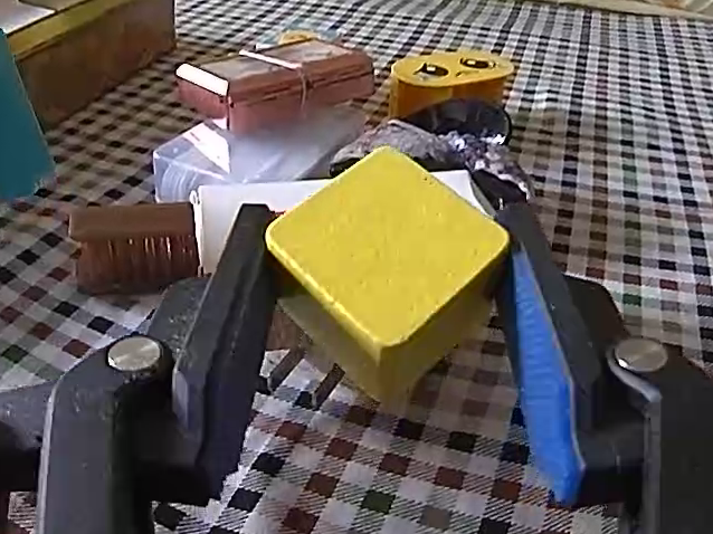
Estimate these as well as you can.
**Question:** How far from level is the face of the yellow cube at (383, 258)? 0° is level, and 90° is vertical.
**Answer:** 24°

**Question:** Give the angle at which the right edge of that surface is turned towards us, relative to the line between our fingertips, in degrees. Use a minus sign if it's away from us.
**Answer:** -1

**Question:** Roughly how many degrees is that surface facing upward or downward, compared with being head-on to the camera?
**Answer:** up by 30°

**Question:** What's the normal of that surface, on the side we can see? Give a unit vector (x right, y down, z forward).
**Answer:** x=-0.01, y=-0.48, z=-0.88

